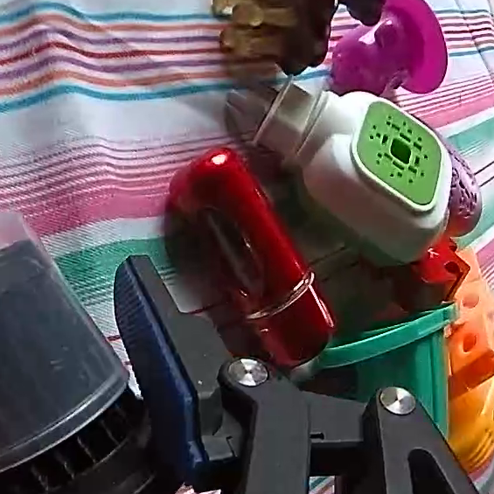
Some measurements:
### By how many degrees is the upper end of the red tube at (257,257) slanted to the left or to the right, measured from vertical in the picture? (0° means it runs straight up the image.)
31 deg to the left.

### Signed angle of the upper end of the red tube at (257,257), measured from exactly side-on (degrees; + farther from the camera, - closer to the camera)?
-10

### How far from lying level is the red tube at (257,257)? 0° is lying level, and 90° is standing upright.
5 deg.

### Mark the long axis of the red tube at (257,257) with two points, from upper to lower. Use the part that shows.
(195,160) and (314,356)

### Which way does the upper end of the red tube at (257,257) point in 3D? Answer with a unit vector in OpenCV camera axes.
[-0.54, -0.83, -0.14]

